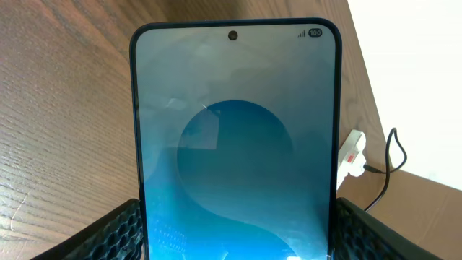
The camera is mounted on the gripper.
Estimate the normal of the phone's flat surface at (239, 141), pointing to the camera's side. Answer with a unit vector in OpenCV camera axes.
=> [-0.04, 0.14, -0.99]
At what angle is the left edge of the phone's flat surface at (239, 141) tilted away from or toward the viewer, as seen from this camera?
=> 0°.
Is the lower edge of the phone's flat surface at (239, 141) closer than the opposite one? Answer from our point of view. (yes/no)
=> No.
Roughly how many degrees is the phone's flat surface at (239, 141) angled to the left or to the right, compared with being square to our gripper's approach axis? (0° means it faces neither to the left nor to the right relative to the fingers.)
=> Left by 2°.
